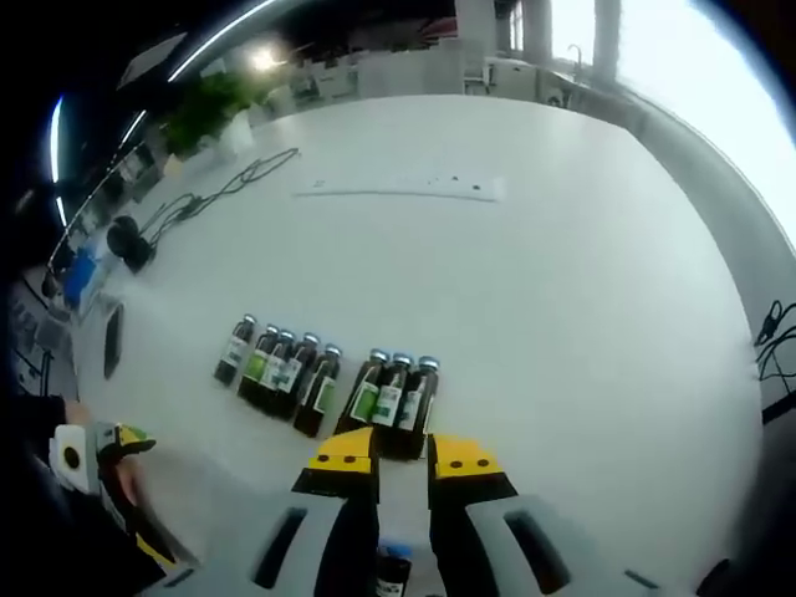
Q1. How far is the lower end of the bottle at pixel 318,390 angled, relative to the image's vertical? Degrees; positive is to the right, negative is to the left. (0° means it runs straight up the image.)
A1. -19

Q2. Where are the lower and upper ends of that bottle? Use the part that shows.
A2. 304,434 and 335,345

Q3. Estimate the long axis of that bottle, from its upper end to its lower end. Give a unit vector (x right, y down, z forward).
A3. x=-0.27, y=0.82, z=-0.51

